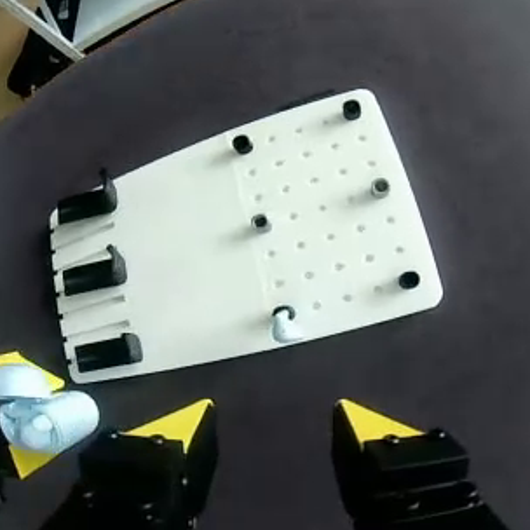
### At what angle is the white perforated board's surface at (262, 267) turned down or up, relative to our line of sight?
7 degrees up

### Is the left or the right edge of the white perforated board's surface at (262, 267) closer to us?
the right edge

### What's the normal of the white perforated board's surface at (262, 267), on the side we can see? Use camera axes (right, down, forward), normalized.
(-0.27, -0.12, -0.96)

